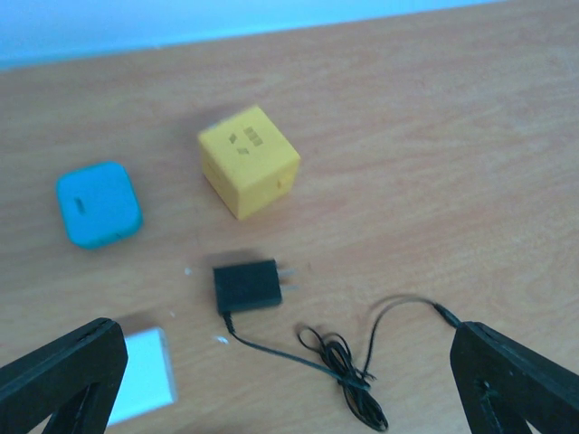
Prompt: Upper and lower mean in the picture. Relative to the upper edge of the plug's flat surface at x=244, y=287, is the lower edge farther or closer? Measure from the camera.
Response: closer

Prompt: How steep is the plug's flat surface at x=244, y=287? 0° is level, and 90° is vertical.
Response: 0 degrees

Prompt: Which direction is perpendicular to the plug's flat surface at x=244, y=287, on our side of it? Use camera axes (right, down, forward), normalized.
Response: x=0.15, y=-0.38, z=-0.91

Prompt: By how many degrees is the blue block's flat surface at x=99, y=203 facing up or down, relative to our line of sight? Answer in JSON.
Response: {"direction": "up", "degrees": 25}

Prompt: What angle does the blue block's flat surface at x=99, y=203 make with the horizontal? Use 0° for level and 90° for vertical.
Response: 2 degrees

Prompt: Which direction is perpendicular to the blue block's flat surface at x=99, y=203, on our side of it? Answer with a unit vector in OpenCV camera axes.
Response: x=0.16, y=-0.37, z=-0.91

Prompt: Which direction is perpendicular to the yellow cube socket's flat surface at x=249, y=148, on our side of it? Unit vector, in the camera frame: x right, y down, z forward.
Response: x=0.15, y=-0.37, z=-0.92

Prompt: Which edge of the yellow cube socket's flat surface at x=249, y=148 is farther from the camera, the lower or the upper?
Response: the upper edge

